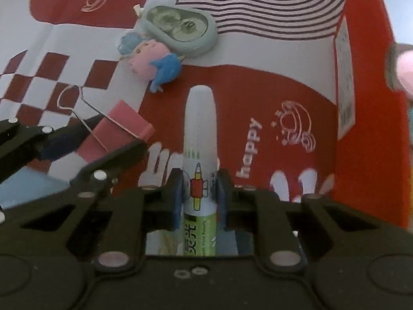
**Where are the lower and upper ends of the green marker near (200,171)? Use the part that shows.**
(200,256) and (199,85)

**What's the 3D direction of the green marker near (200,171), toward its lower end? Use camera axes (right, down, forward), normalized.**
x=0.00, y=1.00, z=0.03

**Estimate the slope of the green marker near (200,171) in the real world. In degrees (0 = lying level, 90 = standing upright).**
18 degrees

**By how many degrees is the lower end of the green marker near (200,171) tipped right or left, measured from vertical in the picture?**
0 degrees

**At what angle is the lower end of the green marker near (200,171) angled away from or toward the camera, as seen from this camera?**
5 degrees away

